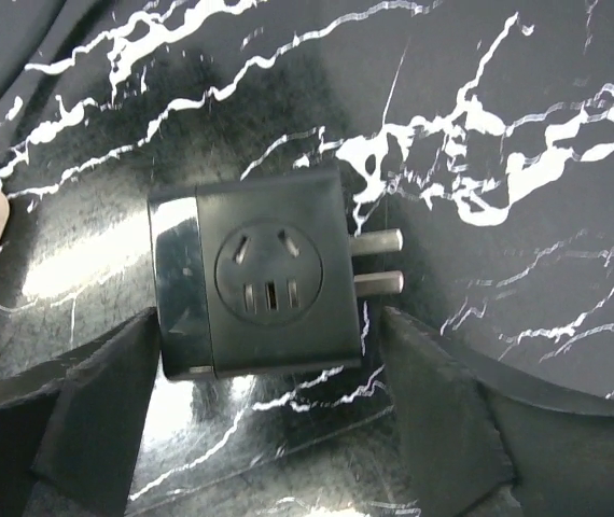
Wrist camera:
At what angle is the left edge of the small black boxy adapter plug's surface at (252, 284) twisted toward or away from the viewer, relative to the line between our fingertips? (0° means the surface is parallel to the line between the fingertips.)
4° away.
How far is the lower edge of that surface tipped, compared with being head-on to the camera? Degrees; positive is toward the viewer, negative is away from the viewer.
0
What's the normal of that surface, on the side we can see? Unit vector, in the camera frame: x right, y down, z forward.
x=0.00, y=-0.06, z=-1.00
